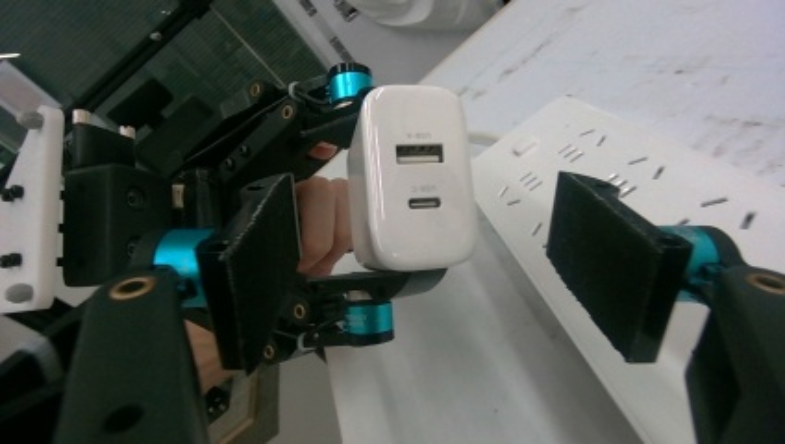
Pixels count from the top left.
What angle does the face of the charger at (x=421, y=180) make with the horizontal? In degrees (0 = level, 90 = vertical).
64°
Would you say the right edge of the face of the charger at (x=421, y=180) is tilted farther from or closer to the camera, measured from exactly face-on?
farther from the camera
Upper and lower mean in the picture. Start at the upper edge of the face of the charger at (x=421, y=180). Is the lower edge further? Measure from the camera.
nope
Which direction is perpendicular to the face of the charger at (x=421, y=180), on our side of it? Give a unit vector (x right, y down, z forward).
x=0.16, y=-0.14, z=-0.98
